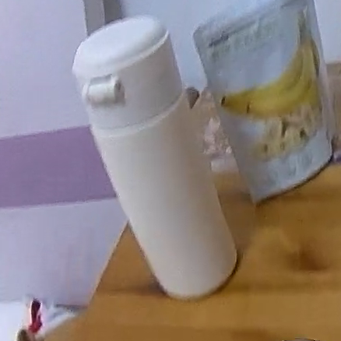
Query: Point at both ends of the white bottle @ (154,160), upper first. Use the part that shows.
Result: (117,21) and (206,294)
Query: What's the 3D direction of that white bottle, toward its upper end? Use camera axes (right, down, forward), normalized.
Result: x=-0.29, y=-0.81, z=-0.51
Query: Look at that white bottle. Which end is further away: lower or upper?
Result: Lower
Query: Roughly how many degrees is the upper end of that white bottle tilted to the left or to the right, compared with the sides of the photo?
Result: Left by 18°
